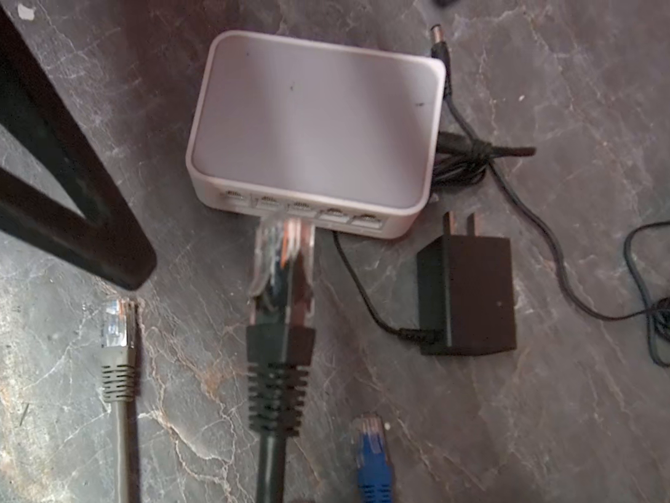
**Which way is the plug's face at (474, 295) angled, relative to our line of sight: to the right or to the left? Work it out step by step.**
Normal (right, down, forward): x=0.27, y=-0.34, z=-0.90
Result: right

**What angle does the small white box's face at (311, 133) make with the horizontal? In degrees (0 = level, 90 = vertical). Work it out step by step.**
Normal (right, down, forward): x=0.14, y=-0.38, z=-0.91
Up: x=0.30, y=-0.34, z=-0.89
Result: 10°

